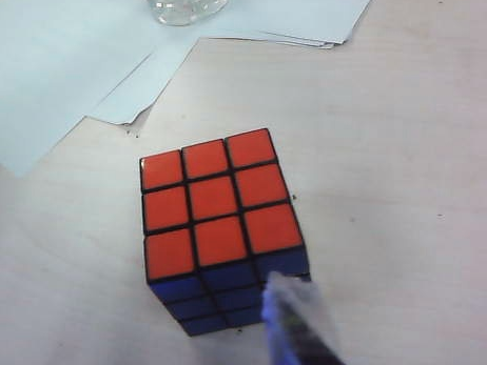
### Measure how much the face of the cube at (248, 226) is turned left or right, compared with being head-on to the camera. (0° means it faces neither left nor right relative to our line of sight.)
Left by 9°

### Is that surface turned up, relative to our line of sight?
Yes

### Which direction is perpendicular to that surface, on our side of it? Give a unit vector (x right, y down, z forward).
x=-0.14, y=-0.55, z=-0.83

